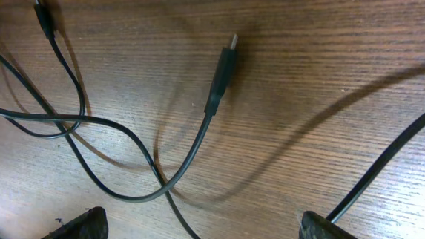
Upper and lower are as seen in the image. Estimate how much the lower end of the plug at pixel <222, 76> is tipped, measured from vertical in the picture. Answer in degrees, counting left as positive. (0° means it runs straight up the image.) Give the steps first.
Ends: lower <209, 116>; upper <236, 34>
Result: 19
